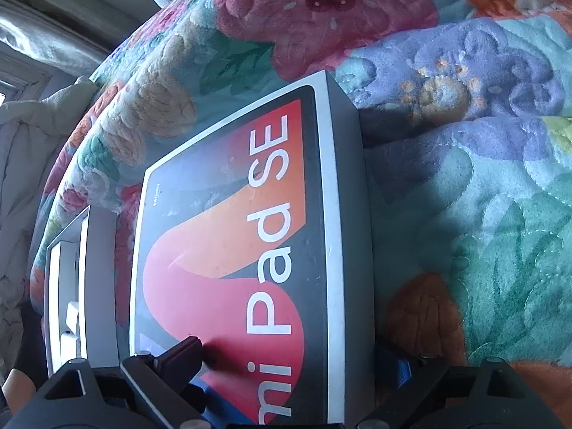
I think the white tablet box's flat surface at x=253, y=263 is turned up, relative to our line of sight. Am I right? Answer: Yes
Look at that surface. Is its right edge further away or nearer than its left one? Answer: Nearer
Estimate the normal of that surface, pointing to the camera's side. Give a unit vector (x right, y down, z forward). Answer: (-0.56, -0.29, -0.78)
